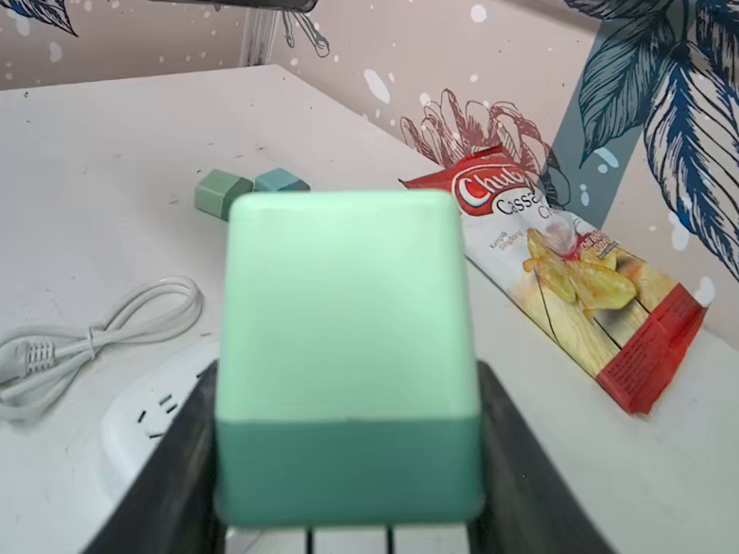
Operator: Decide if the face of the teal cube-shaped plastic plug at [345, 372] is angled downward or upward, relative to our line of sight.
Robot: down
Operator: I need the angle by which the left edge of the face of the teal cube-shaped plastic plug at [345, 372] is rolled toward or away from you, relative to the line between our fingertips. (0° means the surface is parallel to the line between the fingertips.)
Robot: toward by 1°
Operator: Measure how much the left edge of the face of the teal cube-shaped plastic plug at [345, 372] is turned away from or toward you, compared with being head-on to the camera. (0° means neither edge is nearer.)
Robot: toward by 2°
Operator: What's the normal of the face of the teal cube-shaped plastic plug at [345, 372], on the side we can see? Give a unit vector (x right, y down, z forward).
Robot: (0.07, 0.09, -0.99)
